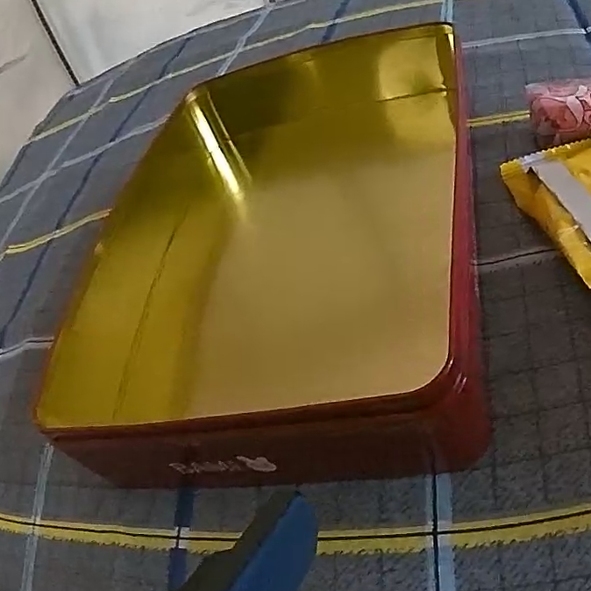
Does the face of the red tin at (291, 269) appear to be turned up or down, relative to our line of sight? Up
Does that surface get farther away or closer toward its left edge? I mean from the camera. Farther away
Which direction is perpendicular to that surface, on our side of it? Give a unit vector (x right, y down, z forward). x=-0.40, y=-0.60, z=-0.69
